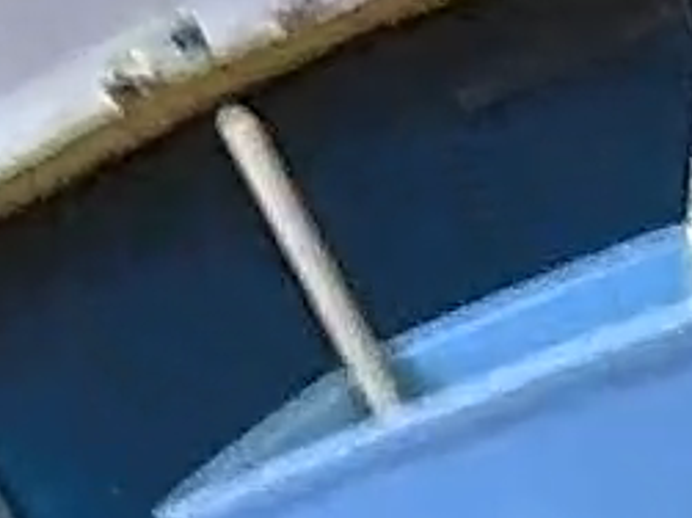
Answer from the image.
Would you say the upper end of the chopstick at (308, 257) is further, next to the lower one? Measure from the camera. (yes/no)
Yes.

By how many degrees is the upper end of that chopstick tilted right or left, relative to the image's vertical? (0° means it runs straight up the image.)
Left by 28 degrees.

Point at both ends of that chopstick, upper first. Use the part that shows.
(227, 101) and (392, 414)

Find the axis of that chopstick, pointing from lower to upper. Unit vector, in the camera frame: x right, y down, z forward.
(-0.43, -0.80, 0.42)

